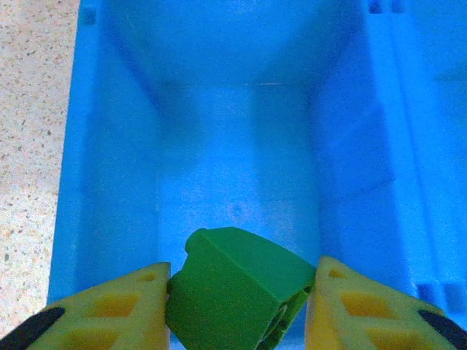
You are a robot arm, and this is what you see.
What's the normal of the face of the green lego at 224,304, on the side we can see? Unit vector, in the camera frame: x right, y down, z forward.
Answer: (-0.41, -0.20, -0.89)
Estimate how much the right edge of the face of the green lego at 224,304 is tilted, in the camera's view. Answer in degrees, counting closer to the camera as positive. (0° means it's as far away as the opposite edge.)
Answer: 26
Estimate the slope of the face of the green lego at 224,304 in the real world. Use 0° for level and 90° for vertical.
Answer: 22°.
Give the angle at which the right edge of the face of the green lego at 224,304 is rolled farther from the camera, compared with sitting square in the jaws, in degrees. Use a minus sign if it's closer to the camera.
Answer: -23
